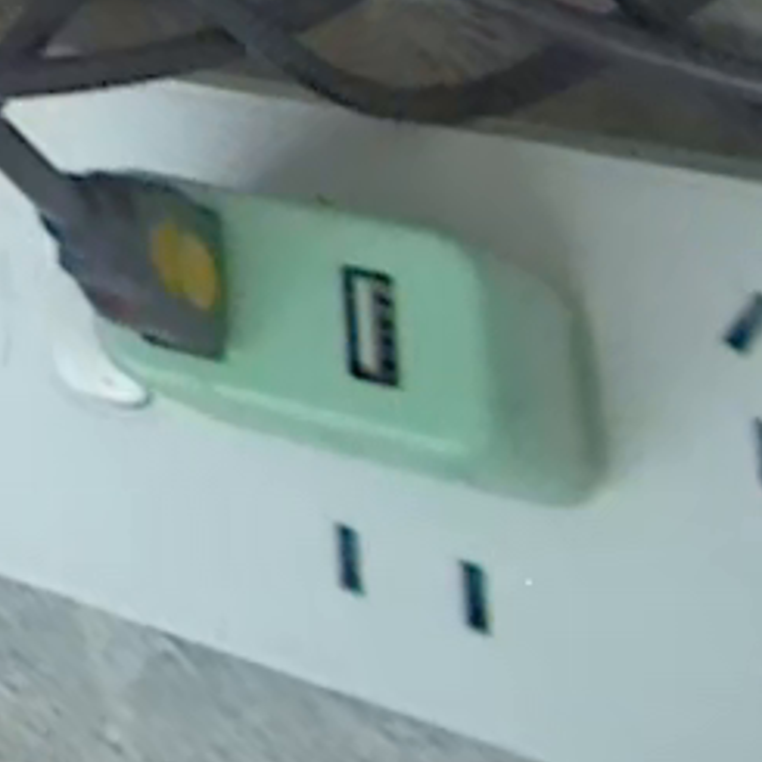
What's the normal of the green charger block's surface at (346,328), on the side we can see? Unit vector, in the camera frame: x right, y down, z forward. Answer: [-0.58, -0.09, -0.81]
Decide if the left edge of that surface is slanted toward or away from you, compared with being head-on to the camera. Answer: away from me
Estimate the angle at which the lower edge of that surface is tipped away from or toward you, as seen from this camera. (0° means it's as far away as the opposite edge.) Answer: toward me by 7°
